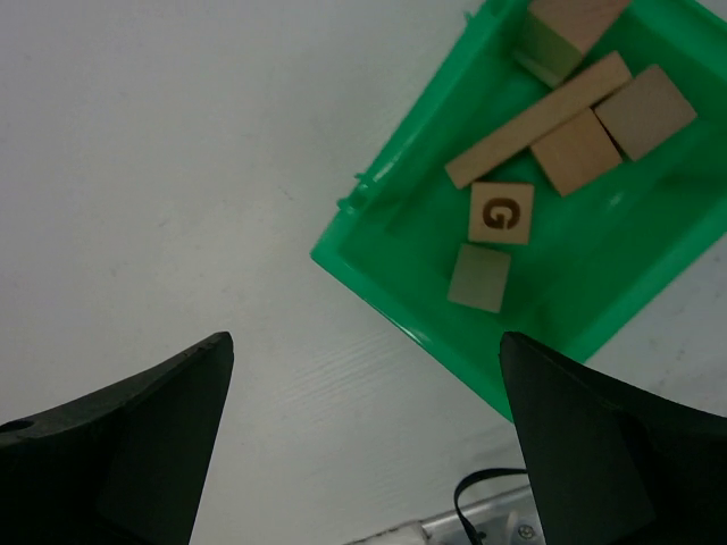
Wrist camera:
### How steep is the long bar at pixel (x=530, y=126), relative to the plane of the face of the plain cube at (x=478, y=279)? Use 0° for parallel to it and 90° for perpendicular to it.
18 degrees.

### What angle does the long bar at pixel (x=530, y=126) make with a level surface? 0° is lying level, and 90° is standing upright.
1 degree.

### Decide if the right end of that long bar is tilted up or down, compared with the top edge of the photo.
Up.

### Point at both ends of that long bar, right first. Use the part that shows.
(x=626, y=65) and (x=450, y=178)

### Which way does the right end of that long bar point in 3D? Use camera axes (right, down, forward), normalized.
(0.80, -0.49, -0.35)

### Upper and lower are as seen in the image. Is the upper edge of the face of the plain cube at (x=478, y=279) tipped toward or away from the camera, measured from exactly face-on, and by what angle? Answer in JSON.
{"direction": "away", "degrees": 17}

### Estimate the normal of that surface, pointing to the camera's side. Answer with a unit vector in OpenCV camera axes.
(-0.21, -0.31, -0.93)

